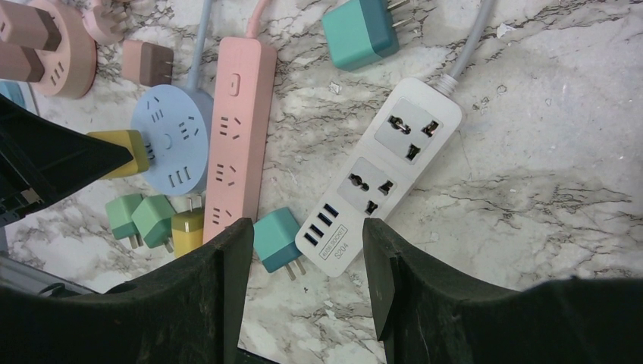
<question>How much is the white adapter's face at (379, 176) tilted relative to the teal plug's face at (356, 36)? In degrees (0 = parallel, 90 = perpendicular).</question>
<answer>3°</answer>
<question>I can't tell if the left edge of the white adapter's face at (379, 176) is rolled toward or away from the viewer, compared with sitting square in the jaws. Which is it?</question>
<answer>away</answer>
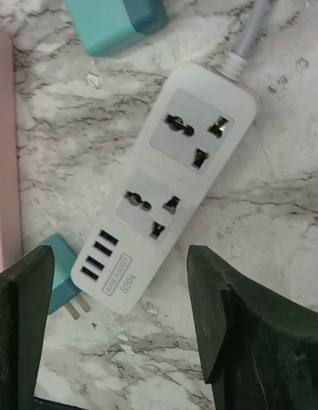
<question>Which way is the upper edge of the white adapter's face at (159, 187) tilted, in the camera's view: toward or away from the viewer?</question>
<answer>toward</answer>
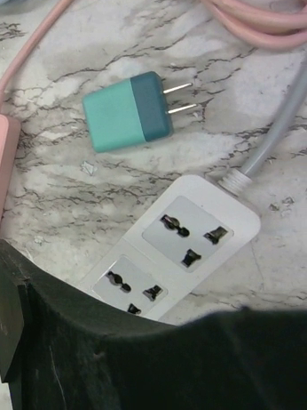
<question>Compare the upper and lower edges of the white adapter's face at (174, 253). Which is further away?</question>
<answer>lower</answer>
